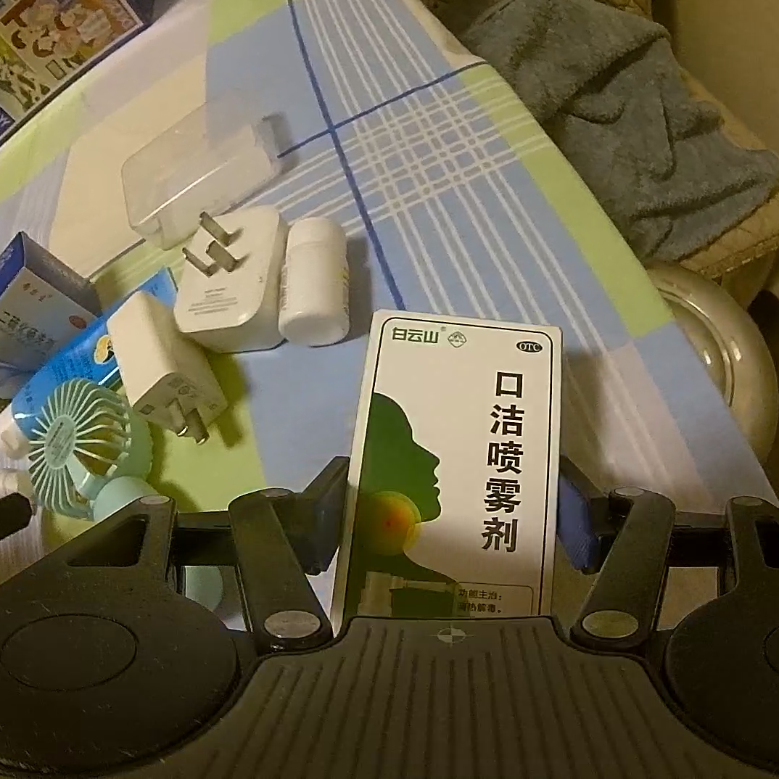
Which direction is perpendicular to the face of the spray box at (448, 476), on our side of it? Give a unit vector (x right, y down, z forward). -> (-0.08, -0.37, -0.93)
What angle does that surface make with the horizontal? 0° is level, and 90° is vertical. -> 15 deg
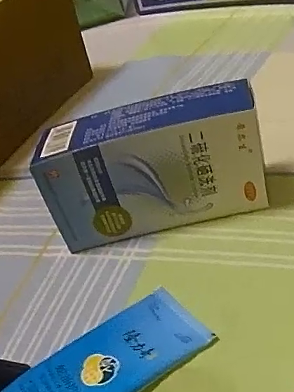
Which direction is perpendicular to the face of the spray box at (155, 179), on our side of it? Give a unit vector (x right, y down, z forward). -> (-0.03, 0.56, -0.83)
